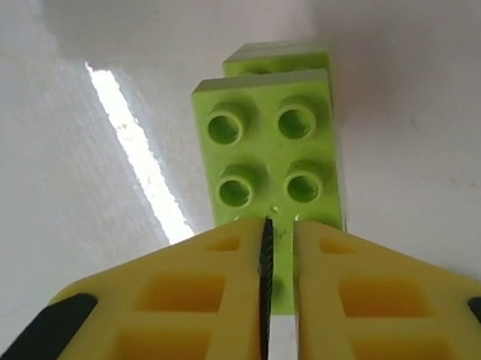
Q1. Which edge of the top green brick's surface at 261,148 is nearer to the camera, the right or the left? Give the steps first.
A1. Normal (right, down, forward): x=-0.19, y=0.44, z=-0.88
Result: Right

